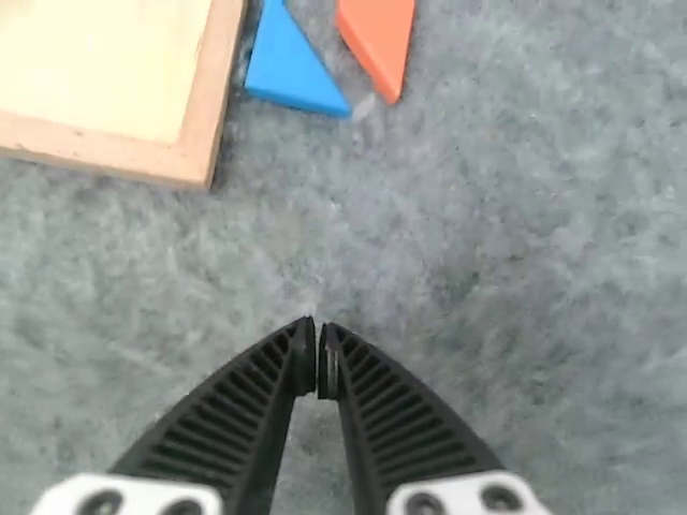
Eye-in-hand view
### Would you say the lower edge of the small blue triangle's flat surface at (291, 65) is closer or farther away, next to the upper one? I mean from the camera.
closer

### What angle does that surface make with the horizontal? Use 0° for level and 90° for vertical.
2 degrees

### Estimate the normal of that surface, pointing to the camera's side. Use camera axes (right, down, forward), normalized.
x=0.16, y=-0.16, z=-0.97

